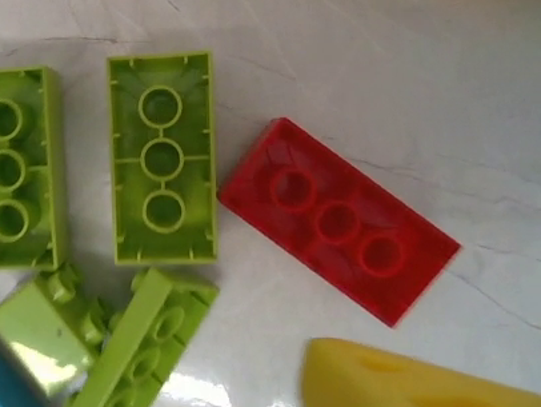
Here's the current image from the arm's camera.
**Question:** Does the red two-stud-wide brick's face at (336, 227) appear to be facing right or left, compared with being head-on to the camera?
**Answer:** right

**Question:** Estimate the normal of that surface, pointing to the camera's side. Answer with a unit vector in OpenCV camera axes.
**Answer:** (0.18, 0.11, -0.98)

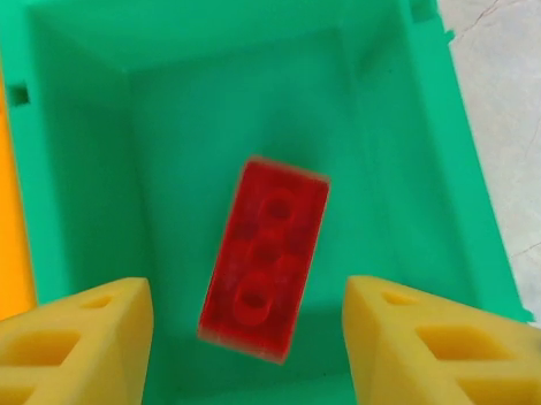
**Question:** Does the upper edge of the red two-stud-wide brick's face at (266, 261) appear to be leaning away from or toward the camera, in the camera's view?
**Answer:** toward

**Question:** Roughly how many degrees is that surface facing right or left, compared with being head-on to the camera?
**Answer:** right by 1°

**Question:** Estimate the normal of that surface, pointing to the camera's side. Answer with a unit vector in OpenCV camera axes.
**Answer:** (0.03, 0.08, -1.00)

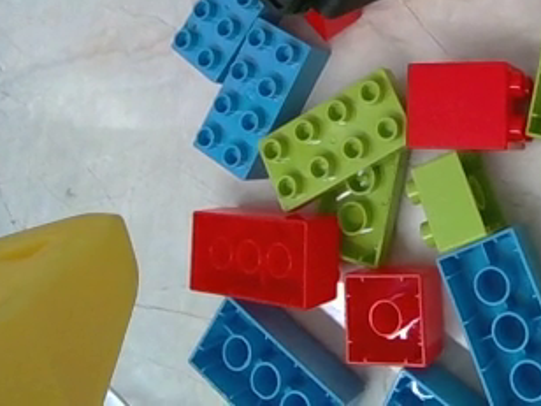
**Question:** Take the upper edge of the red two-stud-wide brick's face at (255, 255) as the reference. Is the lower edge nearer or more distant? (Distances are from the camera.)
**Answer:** more distant

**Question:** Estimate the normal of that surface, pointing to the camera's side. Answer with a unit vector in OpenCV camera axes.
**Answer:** (-0.66, 0.08, -0.75)

